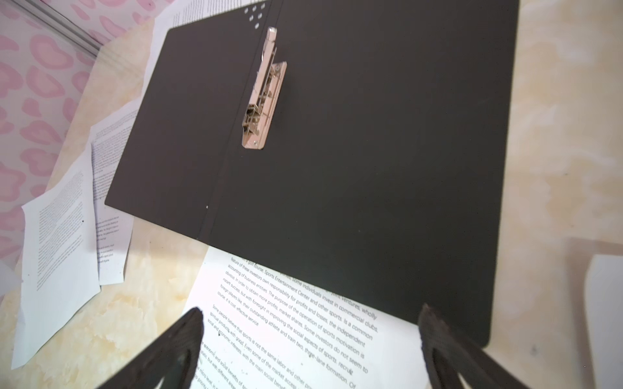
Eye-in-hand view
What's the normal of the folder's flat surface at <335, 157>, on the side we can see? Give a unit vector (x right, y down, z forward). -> x=-0.41, y=-0.27, z=-0.87
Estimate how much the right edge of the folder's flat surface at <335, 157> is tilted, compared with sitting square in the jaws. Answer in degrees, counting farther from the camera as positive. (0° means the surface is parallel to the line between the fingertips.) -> -25
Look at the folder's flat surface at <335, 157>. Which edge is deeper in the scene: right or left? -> the left edge
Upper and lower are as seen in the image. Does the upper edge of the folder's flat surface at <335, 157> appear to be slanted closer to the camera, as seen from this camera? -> no
